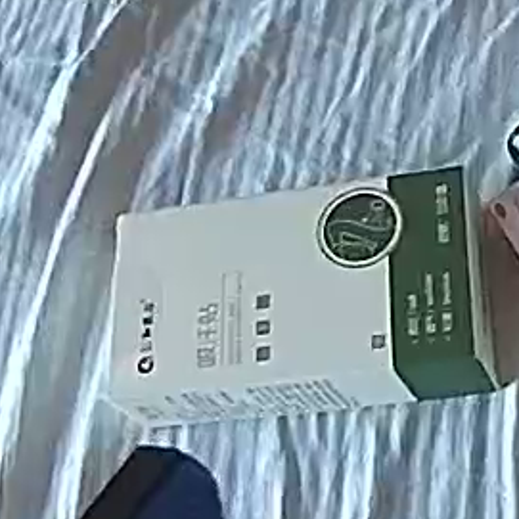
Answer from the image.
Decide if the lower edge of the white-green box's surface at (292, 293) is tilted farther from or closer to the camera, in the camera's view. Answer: Closer.
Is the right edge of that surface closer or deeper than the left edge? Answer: Closer.
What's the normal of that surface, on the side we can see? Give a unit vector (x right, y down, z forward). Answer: (-0.36, -0.41, -0.84)
